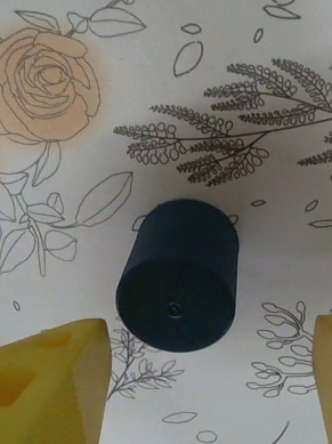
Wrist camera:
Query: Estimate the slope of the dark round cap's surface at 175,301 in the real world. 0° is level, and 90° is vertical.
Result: 2°
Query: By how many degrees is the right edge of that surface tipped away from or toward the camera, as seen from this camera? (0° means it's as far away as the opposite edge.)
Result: 13° toward the camera
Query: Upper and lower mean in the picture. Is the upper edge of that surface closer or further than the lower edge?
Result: Closer
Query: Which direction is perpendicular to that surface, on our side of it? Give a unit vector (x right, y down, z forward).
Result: [-0.20, 0.47, -0.86]
